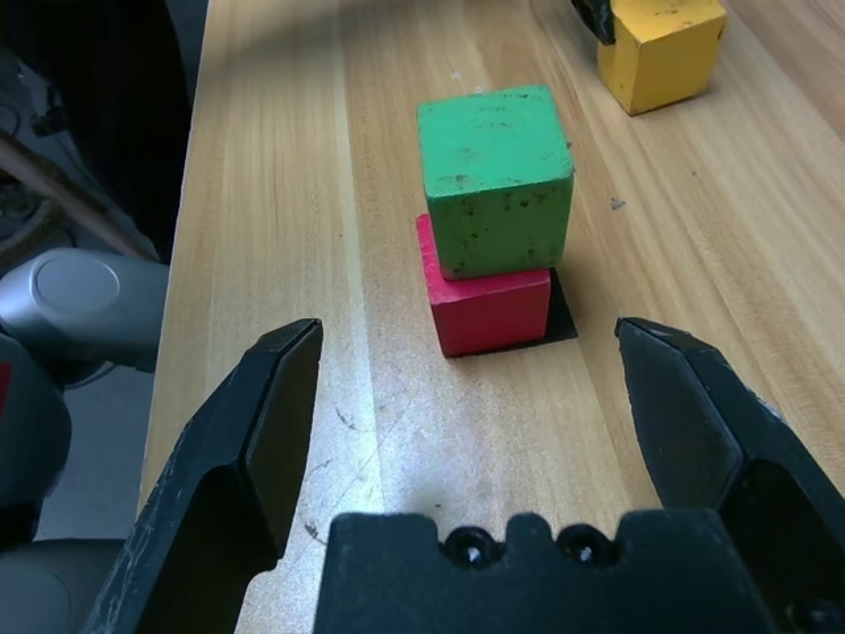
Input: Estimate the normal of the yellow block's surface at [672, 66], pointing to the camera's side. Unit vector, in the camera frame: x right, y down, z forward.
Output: [0.14, 0.79, -0.60]
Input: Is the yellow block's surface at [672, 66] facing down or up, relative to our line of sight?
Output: Down
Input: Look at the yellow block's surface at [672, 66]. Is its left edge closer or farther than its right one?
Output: Closer
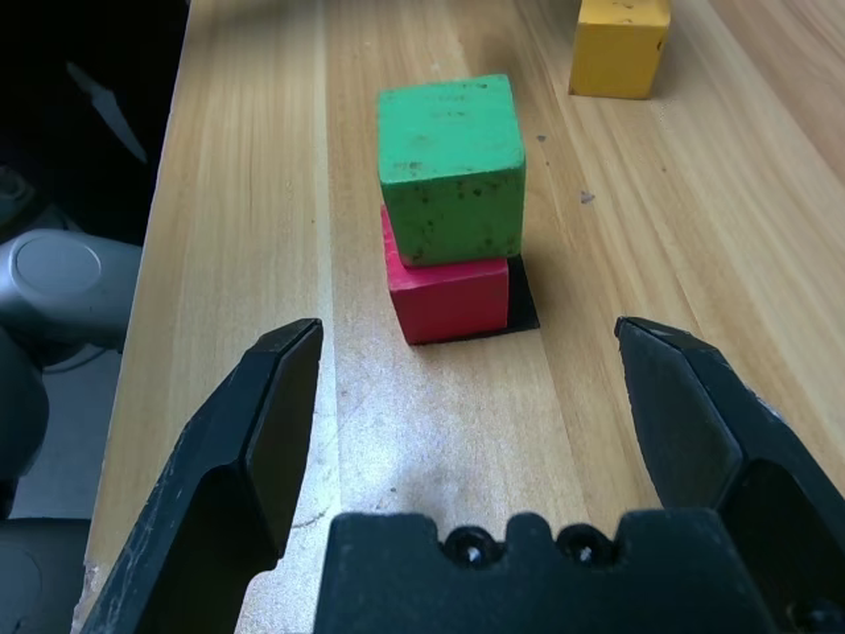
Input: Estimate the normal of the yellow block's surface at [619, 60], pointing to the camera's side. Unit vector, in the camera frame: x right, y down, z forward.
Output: [-0.29, 0.83, -0.48]
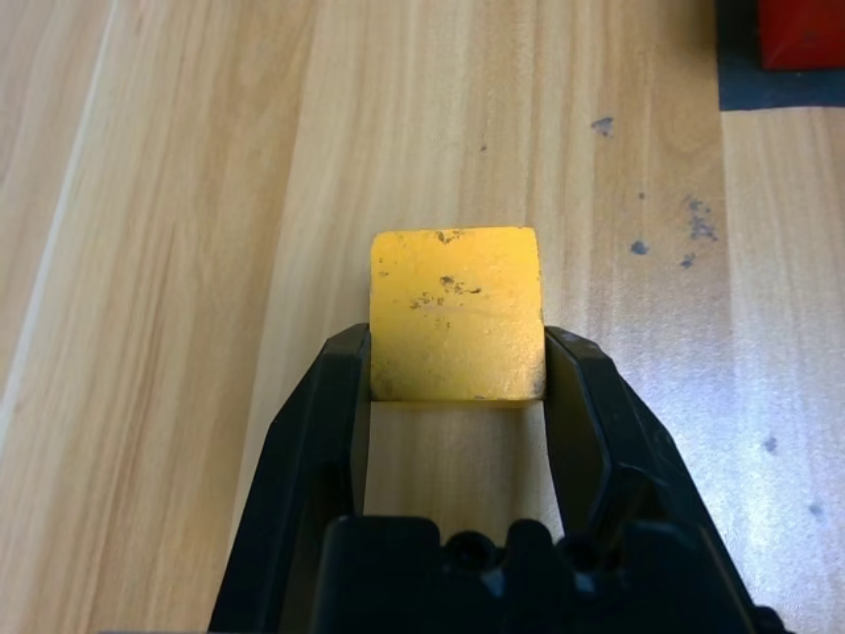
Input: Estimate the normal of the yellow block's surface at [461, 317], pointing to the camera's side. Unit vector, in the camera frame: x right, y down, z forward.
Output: [-0.09, -0.20, -0.98]
